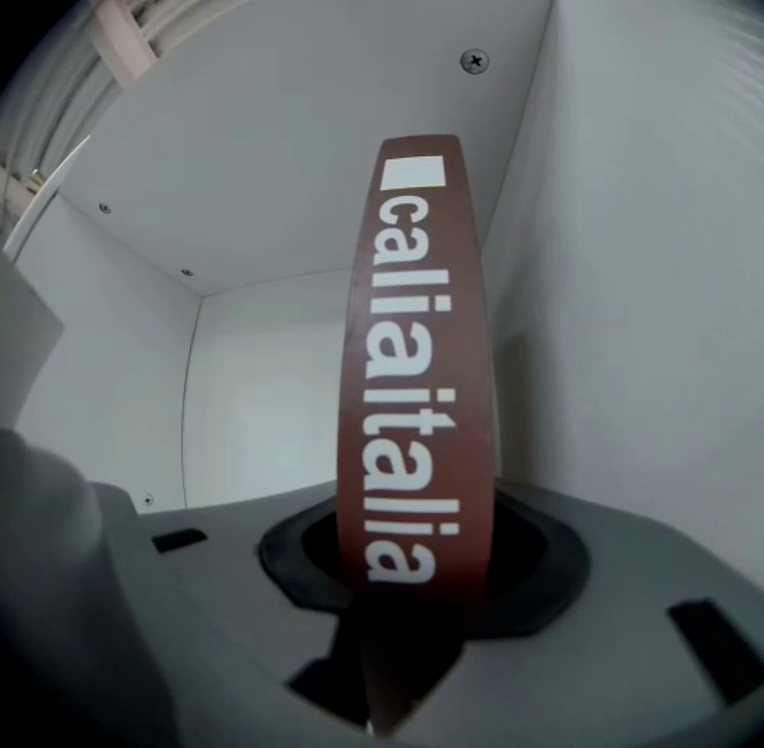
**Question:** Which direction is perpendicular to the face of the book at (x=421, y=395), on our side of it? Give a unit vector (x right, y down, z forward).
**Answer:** x=-0.27, y=-0.18, z=-0.95

